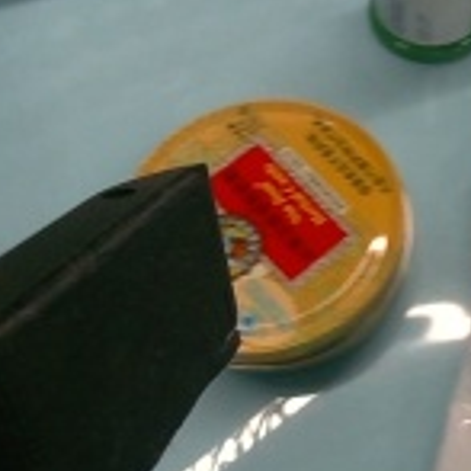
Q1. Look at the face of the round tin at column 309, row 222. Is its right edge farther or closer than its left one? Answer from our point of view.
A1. Closer

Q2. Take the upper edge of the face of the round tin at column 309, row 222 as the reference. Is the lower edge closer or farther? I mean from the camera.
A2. Closer

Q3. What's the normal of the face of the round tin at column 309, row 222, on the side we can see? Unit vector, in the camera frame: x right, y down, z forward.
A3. x=-0.28, y=-0.41, z=-0.87

